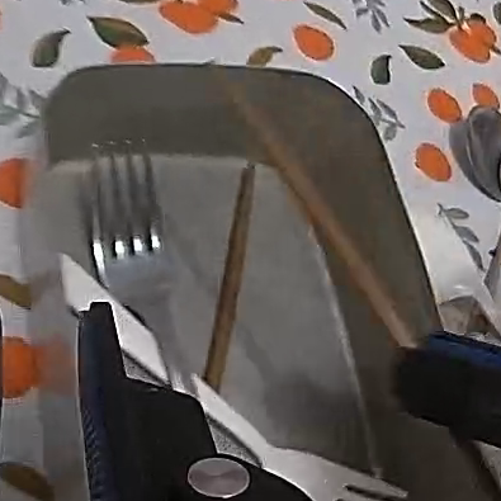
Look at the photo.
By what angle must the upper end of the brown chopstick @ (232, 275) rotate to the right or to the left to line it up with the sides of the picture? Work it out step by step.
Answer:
Ends: upper (249, 161); lower (211, 388)
Result: turn it left by 10 deg
